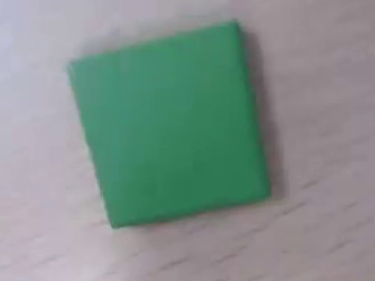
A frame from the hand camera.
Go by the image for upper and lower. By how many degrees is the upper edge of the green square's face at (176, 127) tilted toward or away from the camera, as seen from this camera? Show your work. Normal (right, down, forward): (-0.07, 0.09, -0.99)
Result: Toward by 4°.
